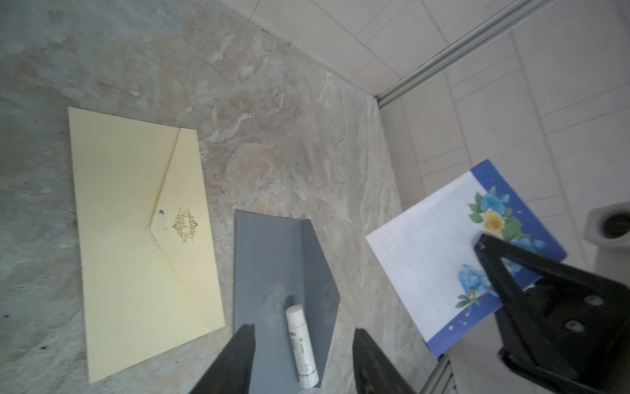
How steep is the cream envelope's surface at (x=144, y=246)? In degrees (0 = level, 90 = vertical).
0 deg
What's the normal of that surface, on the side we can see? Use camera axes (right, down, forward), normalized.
[0.69, -0.27, -0.67]
